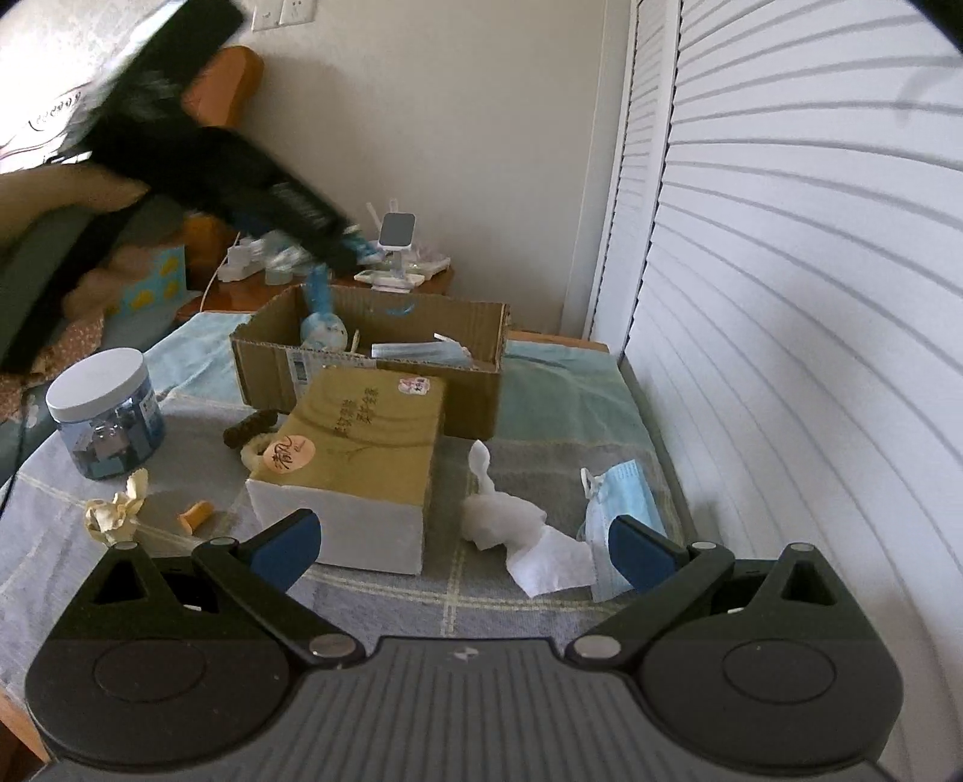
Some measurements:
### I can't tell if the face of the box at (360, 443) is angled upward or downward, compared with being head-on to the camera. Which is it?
Up

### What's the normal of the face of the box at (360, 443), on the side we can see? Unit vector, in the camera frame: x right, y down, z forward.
x=0.11, y=-0.85, z=-0.51

